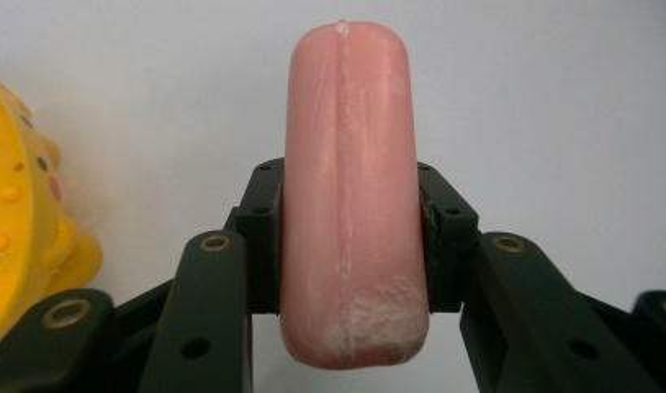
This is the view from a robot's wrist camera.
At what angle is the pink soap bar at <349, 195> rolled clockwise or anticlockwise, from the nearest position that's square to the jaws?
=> 0 degrees
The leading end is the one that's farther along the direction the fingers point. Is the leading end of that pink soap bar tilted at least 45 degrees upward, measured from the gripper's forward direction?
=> yes
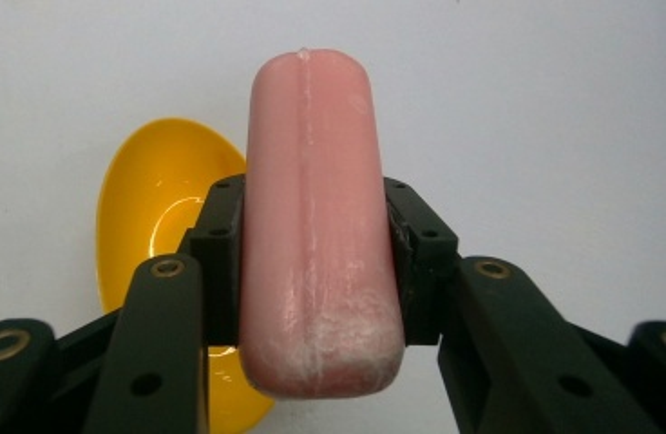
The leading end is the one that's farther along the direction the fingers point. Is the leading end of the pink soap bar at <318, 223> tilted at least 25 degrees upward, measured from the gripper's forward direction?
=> yes
